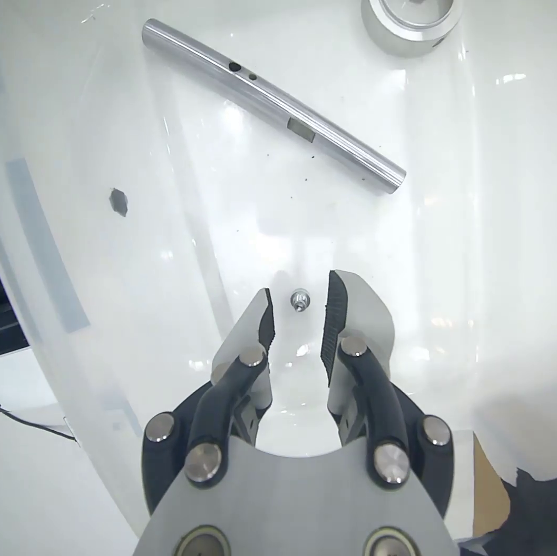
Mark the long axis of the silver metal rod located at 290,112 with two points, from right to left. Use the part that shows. 400,184 and 143,26
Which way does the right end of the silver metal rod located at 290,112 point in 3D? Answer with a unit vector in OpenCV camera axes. (0.87, 0.49, 0.04)
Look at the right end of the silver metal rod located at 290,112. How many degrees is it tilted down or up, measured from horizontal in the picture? down by 32°
